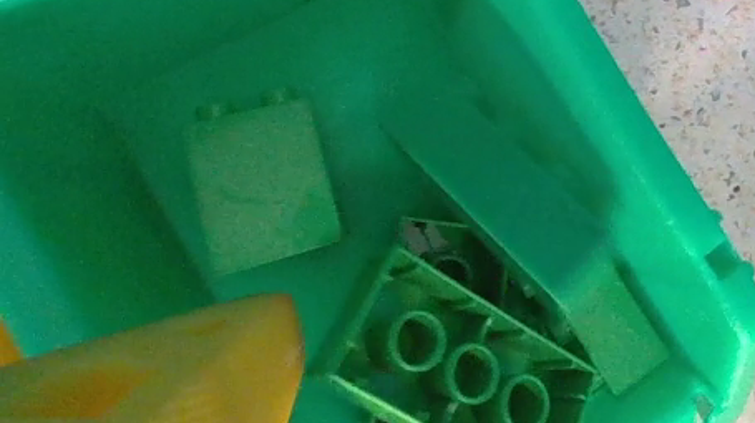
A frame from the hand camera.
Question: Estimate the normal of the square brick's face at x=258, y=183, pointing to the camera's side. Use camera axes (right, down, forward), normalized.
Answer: x=0.00, y=-0.01, z=-1.00

